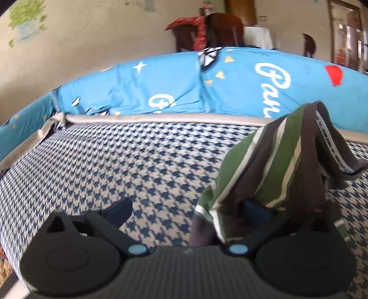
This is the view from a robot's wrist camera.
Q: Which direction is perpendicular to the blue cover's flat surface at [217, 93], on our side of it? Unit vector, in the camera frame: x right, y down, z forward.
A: (-0.37, 0.29, -0.88)
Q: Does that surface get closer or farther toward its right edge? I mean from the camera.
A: closer
